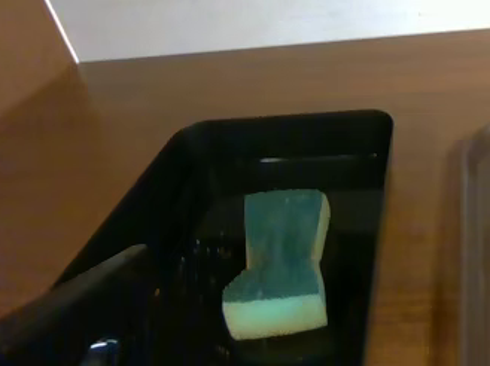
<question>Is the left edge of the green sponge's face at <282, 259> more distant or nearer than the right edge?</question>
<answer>more distant</answer>
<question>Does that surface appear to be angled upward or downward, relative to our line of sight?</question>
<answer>up</answer>
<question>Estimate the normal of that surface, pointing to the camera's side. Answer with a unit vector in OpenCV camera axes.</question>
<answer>x=-0.25, y=-0.77, z=-0.58</answer>
